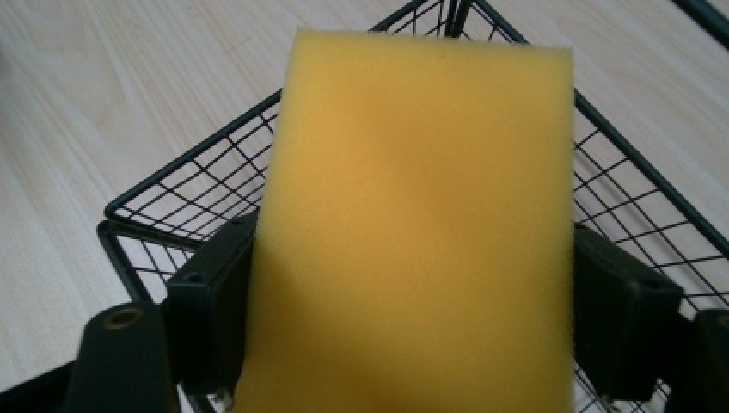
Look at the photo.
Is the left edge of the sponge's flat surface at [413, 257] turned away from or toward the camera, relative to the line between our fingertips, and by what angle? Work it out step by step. Normal (right, down, forward): (-0.05, -0.15, -0.99)
Line between the fingertips: (1.00, 0.01, 0.01)
Result: 3 degrees away from the camera
